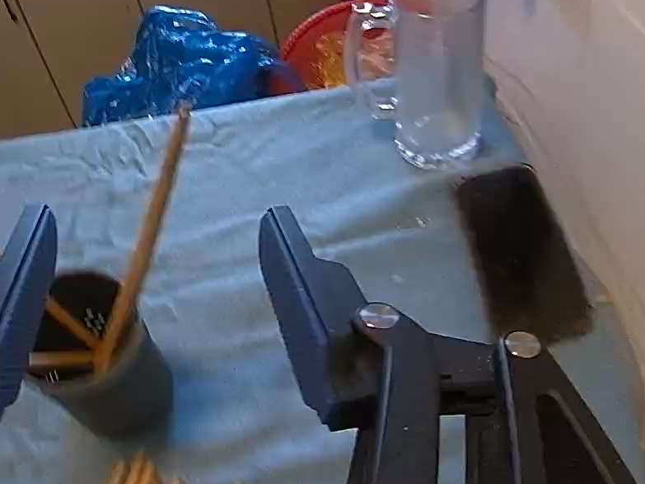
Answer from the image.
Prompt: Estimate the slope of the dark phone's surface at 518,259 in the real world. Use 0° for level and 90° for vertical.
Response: 4 degrees.

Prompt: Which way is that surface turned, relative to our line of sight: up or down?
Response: Up.

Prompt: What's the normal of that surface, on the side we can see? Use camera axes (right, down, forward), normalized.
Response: x=-0.14, y=-0.59, z=-0.79

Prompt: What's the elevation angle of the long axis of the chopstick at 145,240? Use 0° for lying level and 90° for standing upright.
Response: 53 degrees.

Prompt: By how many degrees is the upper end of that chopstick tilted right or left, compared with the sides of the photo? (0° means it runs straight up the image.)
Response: Right by 18 degrees.

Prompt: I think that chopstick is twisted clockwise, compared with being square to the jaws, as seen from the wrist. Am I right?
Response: Yep.

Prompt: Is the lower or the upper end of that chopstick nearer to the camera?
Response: The upper end.

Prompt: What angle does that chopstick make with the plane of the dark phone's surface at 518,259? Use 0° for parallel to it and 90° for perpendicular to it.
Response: 49 degrees.

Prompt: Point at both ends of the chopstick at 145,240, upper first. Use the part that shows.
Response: 189,105 and 100,374

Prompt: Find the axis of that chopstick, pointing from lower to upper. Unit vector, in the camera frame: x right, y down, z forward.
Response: x=0.38, y=-0.84, z=-0.39

